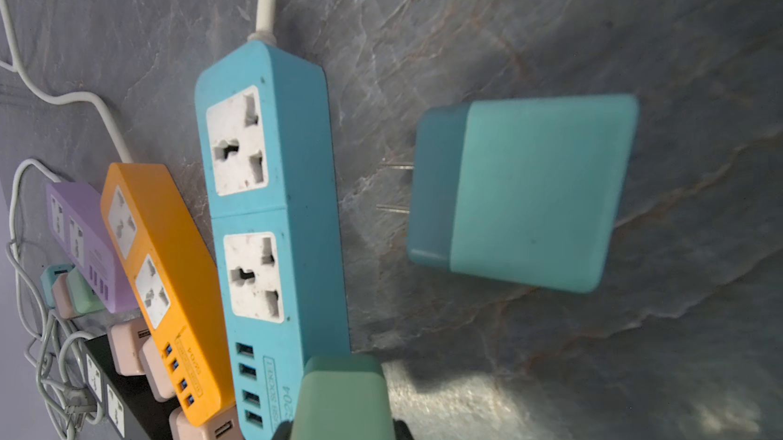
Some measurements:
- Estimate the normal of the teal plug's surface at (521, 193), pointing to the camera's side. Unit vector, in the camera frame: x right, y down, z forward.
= [-0.40, 0.07, -0.91]
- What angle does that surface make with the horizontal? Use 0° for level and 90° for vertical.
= 4 degrees
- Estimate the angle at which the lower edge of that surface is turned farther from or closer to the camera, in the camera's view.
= 0 degrees
